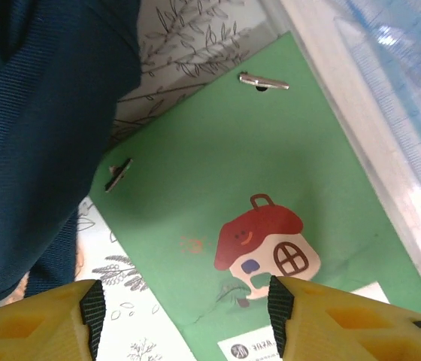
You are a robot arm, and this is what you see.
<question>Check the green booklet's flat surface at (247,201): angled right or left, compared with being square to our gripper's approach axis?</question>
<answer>Left</answer>
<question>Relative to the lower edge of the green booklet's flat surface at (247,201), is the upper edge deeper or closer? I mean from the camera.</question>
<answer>Closer</answer>
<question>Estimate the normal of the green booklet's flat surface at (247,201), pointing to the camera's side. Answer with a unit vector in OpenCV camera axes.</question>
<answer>x=-0.08, y=0.18, z=-0.98</answer>
